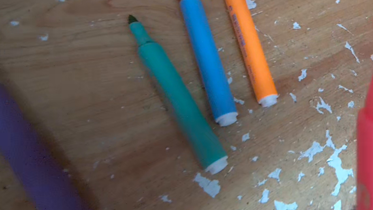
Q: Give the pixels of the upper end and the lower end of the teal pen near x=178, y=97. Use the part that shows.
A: x=130, y=15 and x=221, y=170
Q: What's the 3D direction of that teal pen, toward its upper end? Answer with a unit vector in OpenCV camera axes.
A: (-0.46, -0.84, 0.28)
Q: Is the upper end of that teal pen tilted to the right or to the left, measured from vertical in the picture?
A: Left
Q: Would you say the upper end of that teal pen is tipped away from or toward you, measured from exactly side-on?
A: Away
